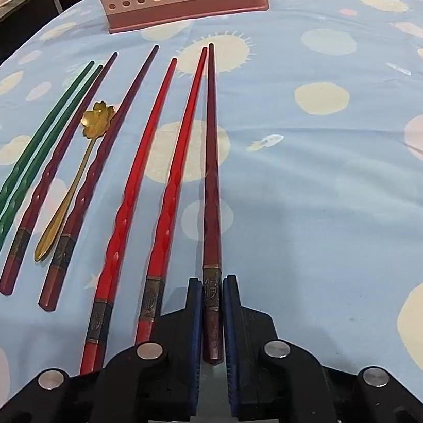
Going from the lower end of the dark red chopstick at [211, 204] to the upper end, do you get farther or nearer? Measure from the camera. Farther
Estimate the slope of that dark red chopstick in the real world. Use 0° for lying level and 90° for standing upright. 1 deg
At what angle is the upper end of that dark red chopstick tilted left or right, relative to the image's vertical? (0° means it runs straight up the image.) 0 deg
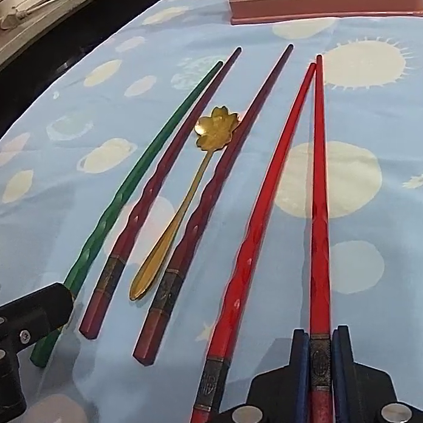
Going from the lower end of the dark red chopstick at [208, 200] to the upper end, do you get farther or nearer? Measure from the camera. Farther
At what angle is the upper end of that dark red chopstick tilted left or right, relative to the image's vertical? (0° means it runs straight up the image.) Right by 25 deg
